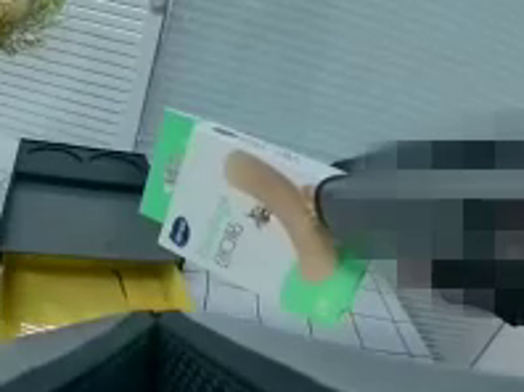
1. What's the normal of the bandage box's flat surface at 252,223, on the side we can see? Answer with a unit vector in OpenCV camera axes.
x=-0.25, y=0.25, z=-0.93
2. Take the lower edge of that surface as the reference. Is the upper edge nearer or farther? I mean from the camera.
nearer
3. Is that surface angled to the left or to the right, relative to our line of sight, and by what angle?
17° left
